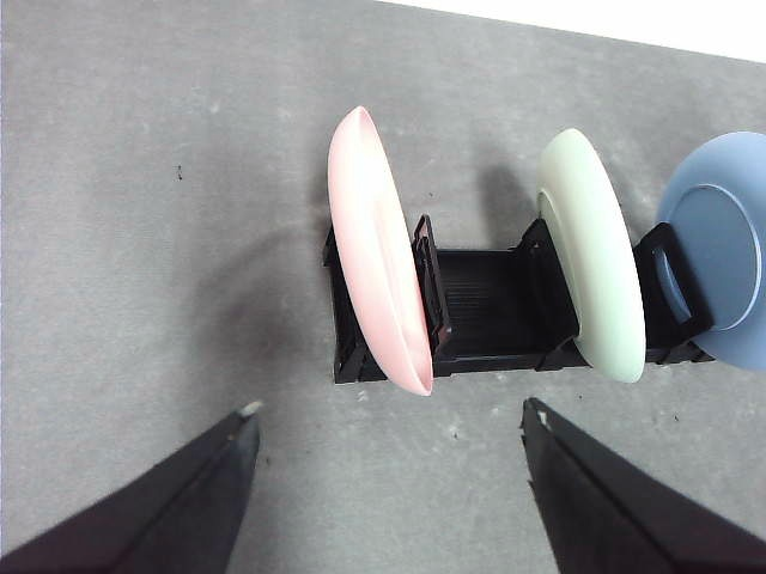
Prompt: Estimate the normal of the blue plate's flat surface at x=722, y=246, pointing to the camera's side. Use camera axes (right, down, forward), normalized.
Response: (-0.99, 0.10, -0.10)

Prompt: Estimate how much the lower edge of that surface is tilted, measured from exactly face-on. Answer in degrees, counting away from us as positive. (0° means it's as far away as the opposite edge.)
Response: 7

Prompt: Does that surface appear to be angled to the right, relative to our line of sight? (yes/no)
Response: No.

